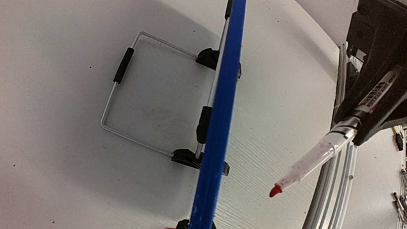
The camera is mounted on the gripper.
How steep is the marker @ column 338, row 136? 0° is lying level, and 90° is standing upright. 24 deg
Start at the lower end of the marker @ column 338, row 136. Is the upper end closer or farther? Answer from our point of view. farther
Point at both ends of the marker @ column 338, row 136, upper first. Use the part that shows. column 399, row 66 and column 269, row 196
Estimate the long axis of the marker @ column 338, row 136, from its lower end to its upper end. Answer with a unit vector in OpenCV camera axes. (0.83, -0.54, 0.13)
